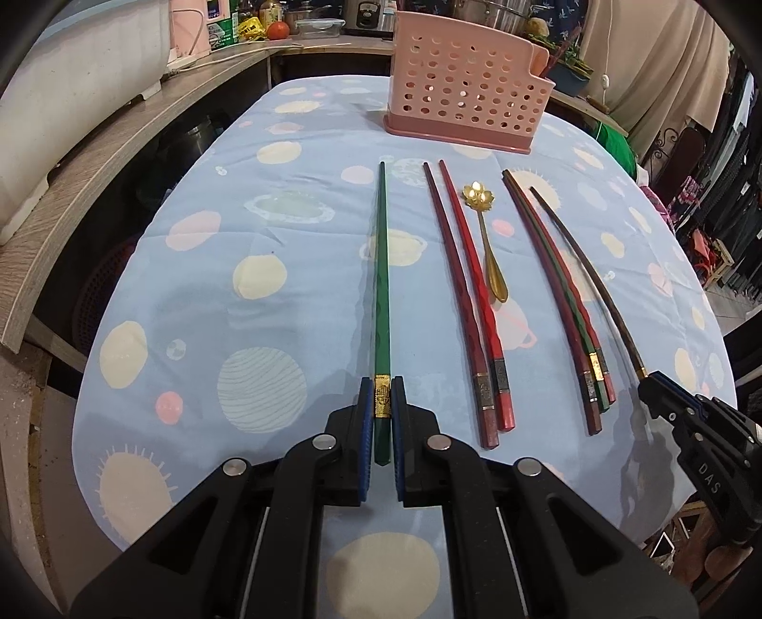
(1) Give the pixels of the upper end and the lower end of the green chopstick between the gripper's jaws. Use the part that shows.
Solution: [381, 161] and [382, 465]
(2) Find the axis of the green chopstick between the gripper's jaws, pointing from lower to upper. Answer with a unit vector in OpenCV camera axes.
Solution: (0.00, -0.81, 0.59)
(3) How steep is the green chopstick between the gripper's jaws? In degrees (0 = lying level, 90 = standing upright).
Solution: 5°
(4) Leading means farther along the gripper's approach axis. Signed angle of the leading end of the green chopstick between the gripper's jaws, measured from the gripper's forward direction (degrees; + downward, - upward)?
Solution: -38
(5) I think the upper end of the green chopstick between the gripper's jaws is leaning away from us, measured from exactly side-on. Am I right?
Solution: yep
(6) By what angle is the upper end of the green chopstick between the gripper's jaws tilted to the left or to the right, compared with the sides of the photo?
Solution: 0°
